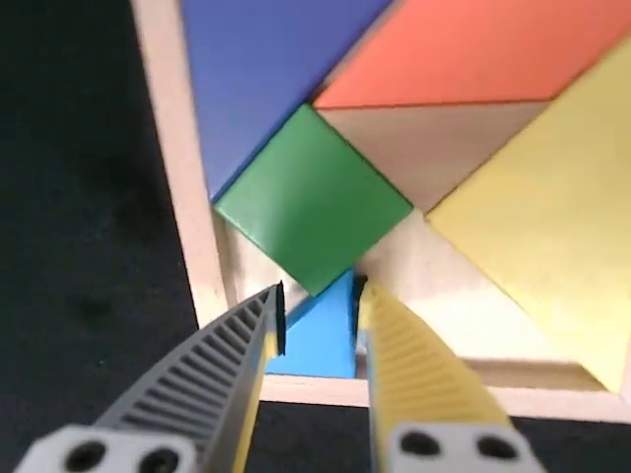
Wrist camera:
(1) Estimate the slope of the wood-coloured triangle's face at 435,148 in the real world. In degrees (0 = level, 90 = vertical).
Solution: 2°
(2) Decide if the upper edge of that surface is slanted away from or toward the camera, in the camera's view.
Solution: toward
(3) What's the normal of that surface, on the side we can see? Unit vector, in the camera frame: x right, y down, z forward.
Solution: (-0.12, 0.42, -0.90)
